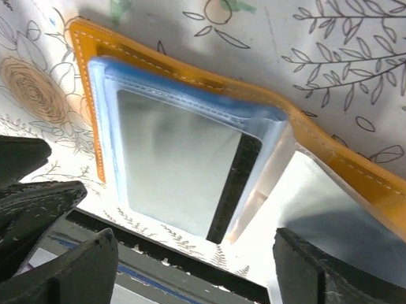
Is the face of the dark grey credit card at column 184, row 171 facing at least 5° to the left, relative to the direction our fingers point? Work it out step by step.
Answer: Normal (right, down, forward): [-0.36, 0.68, -0.64]
Fingers: [-0.01, -0.69, 0.73]
Result: Yes
